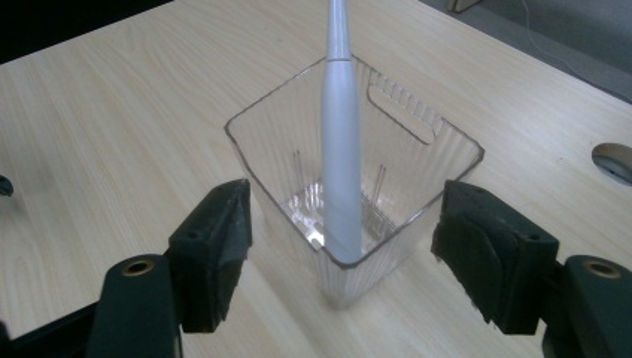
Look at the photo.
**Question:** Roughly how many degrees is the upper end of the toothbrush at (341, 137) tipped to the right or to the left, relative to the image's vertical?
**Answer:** 1 degree left

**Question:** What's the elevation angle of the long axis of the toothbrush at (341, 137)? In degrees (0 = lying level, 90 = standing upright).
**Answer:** 42 degrees

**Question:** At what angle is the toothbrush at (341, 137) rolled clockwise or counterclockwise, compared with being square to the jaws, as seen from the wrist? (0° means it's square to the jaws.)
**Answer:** 2 degrees CCW

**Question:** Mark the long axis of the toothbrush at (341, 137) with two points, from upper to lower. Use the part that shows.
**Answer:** (338, 0) and (343, 263)

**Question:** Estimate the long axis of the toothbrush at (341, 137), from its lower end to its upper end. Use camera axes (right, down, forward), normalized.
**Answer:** [-0.03, -0.99, -0.13]

